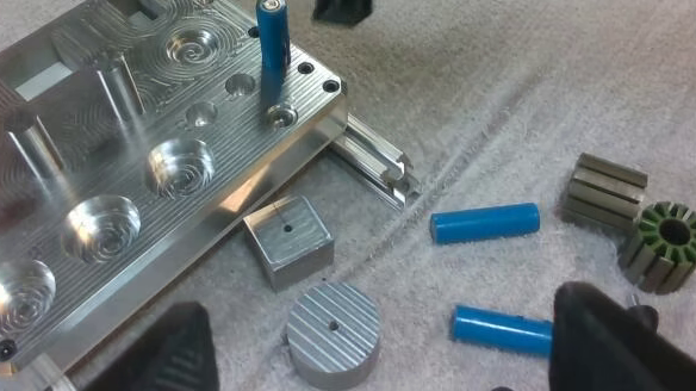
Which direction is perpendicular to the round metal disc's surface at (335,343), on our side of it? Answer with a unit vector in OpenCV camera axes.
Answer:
x=-0.03, y=-0.49, z=-0.87
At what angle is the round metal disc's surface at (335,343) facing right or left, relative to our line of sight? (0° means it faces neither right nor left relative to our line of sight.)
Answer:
3 deg left.
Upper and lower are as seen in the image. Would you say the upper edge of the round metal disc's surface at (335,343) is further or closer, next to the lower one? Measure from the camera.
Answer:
Further.
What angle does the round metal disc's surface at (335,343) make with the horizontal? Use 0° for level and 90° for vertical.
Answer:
2 deg.
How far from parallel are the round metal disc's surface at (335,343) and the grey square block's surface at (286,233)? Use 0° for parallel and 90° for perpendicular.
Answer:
2 deg.
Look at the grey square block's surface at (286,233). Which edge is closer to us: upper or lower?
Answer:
The lower edge.
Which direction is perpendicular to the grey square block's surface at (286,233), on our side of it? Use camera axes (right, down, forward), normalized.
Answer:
x=0.00, y=-0.49, z=-0.87
